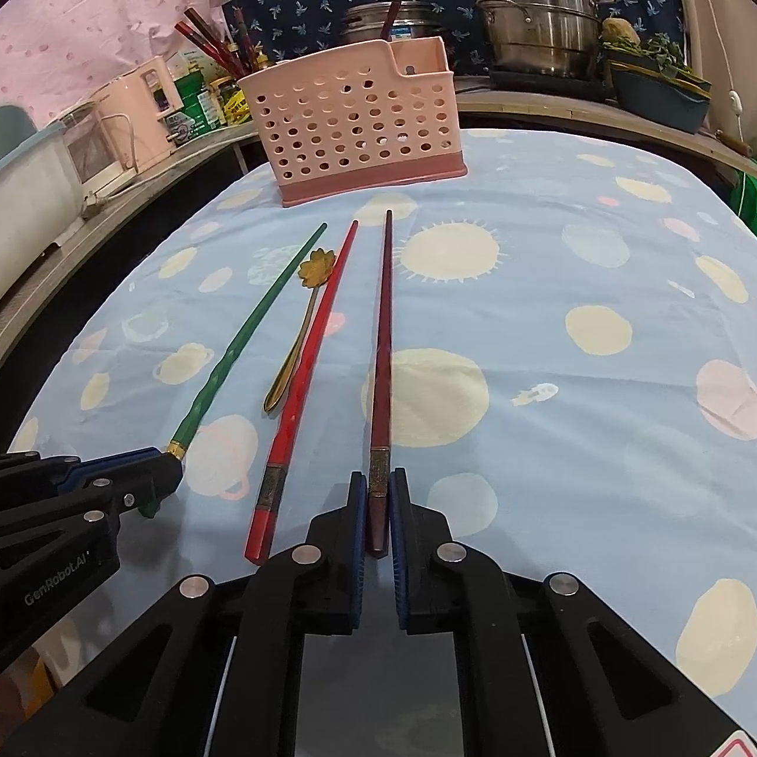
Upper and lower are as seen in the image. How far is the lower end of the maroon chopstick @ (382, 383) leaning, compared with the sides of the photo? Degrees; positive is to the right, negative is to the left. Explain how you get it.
Ends: lower (376, 557); upper (389, 210)
Result: -2

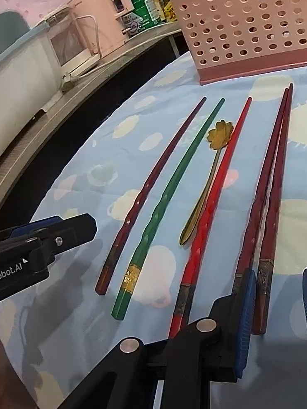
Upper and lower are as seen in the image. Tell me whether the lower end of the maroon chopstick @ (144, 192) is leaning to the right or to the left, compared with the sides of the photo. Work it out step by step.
Ends: lower (98, 294); upper (205, 96)
Result: to the left

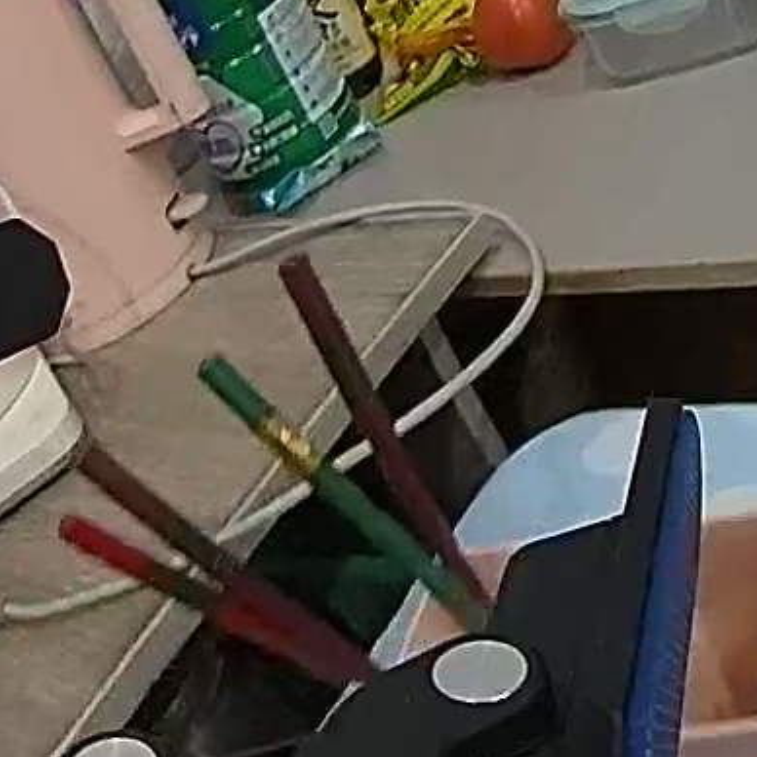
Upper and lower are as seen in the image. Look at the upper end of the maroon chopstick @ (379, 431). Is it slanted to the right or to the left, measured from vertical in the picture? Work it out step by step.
Ends: upper (289, 255); lower (476, 602)
Result: to the left

